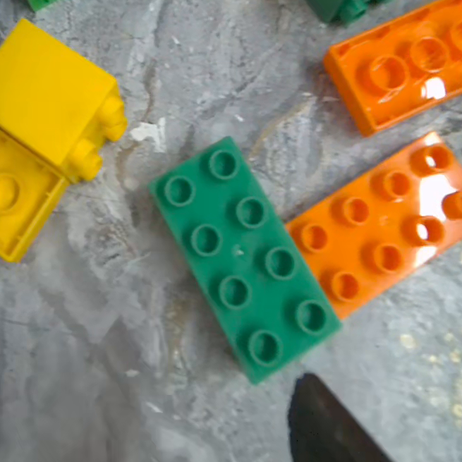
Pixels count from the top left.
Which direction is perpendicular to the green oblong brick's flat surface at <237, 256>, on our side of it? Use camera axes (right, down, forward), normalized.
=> x=0.13, y=-0.10, z=-0.99
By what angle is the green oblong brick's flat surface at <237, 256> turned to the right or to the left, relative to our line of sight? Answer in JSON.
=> {"direction": "right", "degrees": 8}
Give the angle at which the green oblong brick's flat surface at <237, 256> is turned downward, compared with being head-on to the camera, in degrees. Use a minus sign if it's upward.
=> -3
